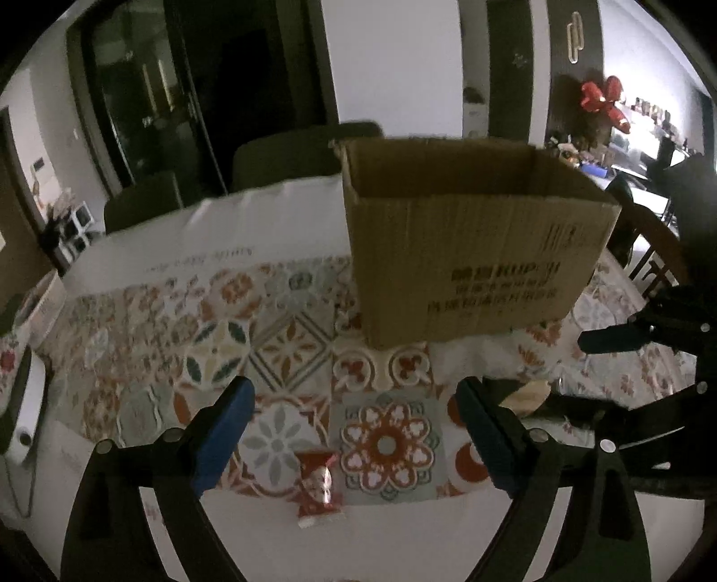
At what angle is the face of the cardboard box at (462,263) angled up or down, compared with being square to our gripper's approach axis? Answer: Down by 34°.
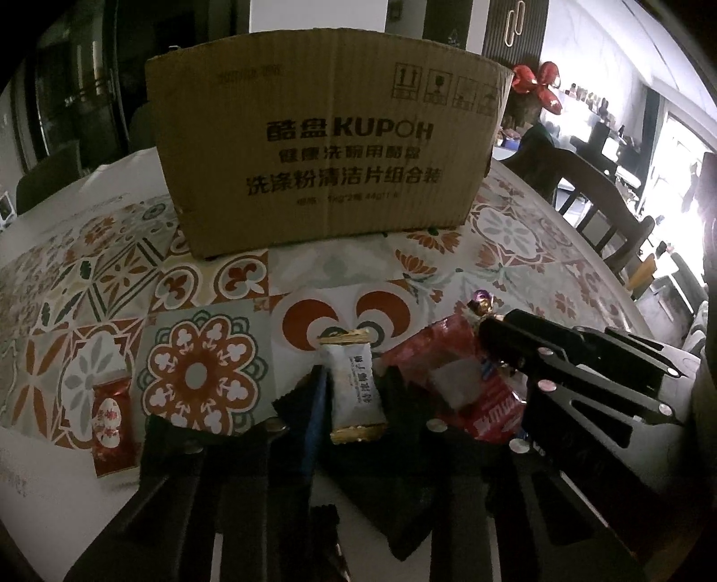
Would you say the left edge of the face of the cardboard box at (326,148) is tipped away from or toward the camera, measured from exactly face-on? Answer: Toward.
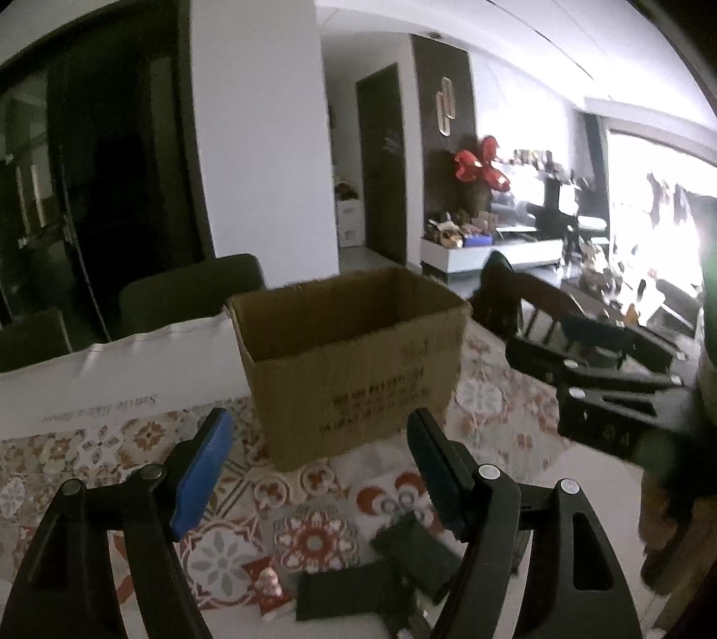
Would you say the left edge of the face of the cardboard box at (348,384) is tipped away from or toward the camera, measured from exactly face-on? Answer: Toward.
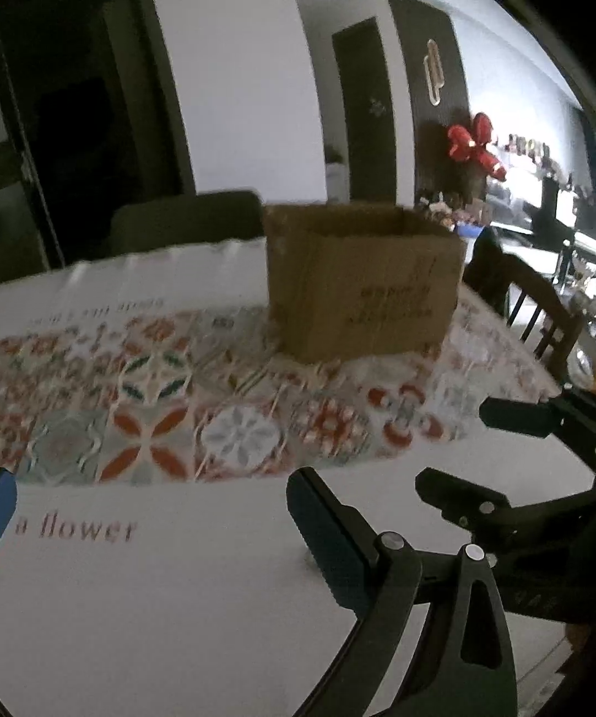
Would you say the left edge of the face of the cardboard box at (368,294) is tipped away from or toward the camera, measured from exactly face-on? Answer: Toward.
